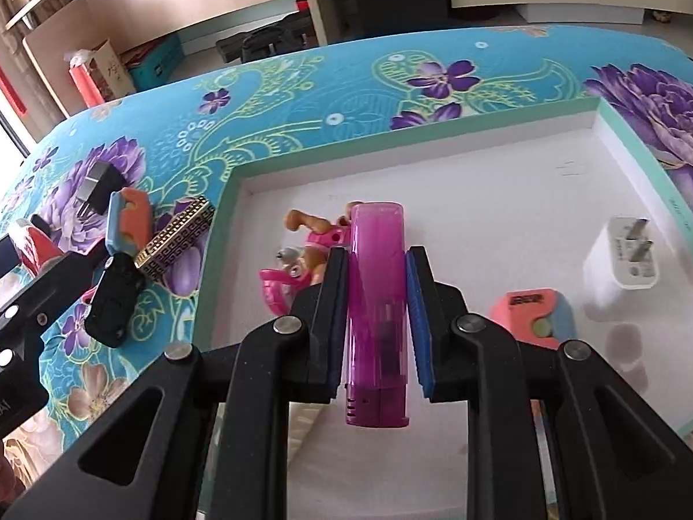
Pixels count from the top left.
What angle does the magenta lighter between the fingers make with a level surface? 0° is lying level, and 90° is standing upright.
13°
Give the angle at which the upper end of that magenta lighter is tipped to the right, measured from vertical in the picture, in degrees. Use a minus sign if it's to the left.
-1
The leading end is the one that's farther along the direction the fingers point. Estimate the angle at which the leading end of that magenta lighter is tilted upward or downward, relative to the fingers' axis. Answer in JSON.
{"direction": "up", "degrees": 45}
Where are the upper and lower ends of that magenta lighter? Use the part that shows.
(372,202) and (378,427)
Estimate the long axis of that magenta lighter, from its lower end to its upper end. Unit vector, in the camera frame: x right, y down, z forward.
(0.01, -0.97, 0.25)
